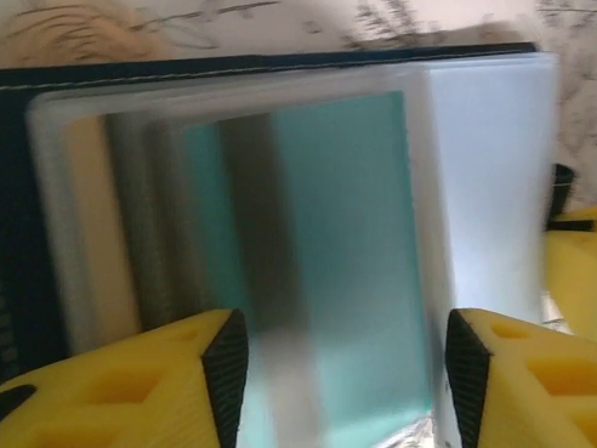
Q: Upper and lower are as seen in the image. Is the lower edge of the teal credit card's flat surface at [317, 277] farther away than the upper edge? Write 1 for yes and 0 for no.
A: 1
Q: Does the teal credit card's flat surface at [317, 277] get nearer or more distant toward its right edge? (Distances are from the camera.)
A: more distant
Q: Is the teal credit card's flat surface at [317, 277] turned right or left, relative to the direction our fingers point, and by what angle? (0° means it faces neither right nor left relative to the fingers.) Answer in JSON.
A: {"direction": "right", "degrees": 33}
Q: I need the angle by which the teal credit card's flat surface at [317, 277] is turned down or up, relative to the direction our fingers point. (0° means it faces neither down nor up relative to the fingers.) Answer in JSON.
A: {"direction": "up", "degrees": 20}
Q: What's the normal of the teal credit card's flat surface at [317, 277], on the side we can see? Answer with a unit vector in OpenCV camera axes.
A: (0.44, 0.20, -0.88)
